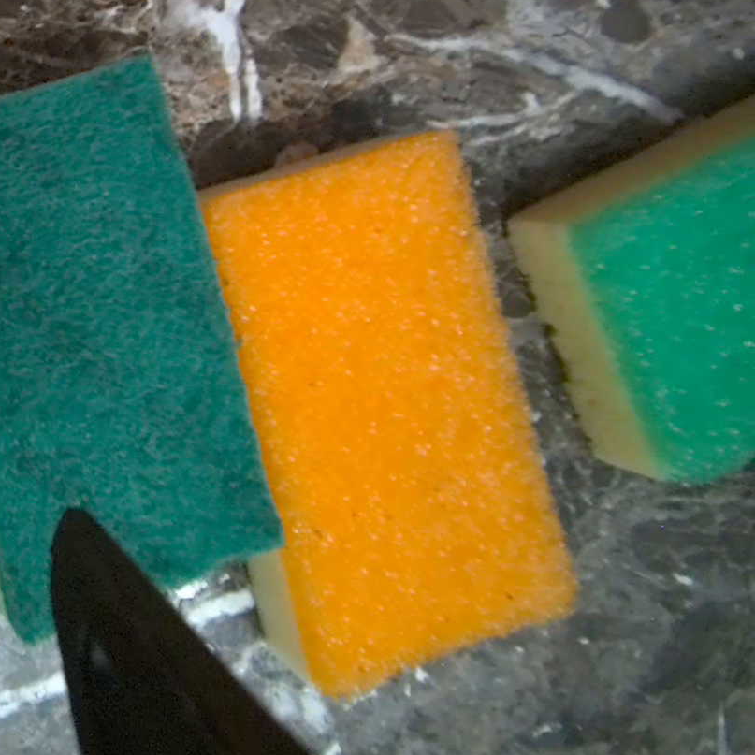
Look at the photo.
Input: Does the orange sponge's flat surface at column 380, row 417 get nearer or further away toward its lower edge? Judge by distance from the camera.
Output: further away
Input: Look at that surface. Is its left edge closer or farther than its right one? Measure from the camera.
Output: closer
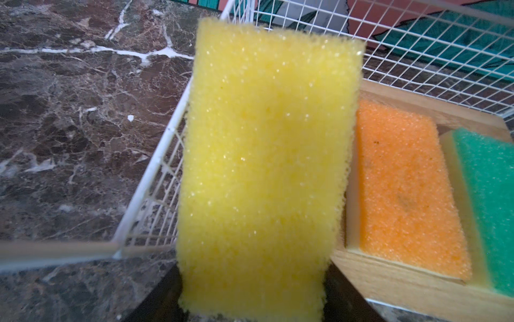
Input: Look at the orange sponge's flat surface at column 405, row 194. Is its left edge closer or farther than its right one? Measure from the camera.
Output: closer
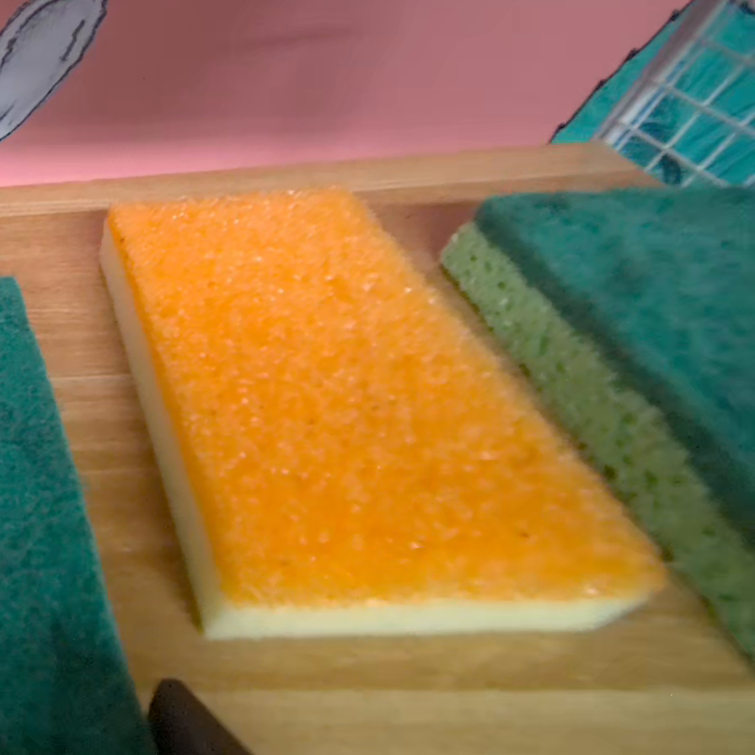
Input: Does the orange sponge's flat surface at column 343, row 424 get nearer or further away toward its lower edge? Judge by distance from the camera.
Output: nearer
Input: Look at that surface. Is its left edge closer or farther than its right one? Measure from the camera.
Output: closer
